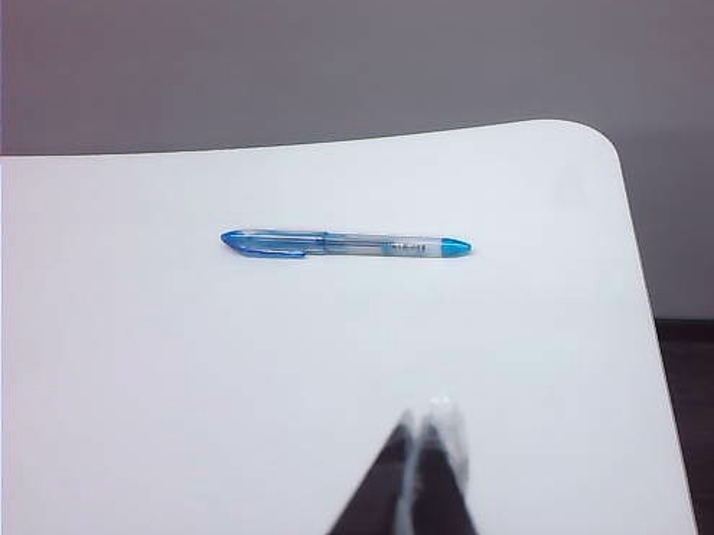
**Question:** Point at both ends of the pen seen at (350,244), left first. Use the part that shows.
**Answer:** (221,241) and (471,247)

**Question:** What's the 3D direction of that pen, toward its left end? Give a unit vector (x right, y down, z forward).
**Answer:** (-0.96, -0.04, 0.27)

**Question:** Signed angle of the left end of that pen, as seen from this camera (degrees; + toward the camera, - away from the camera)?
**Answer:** -17

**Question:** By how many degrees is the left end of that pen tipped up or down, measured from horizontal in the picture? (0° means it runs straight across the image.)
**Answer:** 1° up

